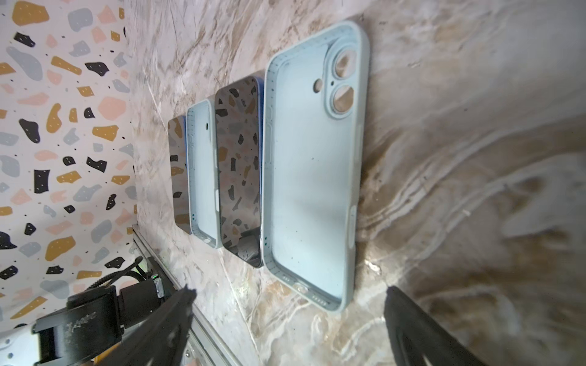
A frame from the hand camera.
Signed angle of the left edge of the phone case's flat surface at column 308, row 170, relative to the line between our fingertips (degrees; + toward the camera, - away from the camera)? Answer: -46
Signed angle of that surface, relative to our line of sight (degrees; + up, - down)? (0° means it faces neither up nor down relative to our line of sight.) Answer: -2
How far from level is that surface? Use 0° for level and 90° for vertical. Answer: 1 degree
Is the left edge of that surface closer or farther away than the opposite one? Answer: farther away
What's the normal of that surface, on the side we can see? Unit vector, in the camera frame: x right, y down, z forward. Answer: x=-0.69, y=0.07, z=-0.72
